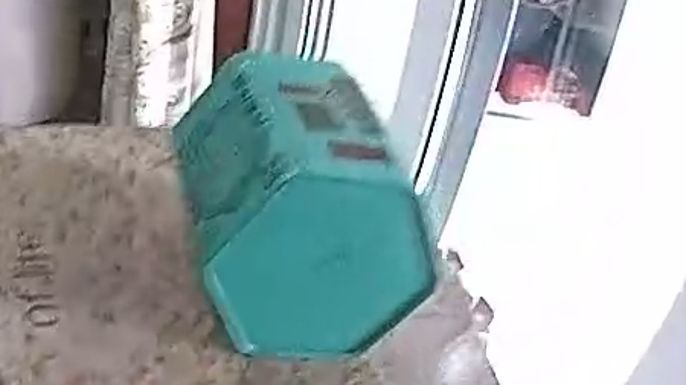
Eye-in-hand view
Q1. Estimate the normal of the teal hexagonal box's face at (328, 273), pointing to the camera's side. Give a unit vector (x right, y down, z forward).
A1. [0.28, 0.62, -0.73]

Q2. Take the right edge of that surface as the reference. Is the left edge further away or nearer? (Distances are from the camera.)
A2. Nearer

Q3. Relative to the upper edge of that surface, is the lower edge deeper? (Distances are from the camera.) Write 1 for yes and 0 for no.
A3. 1

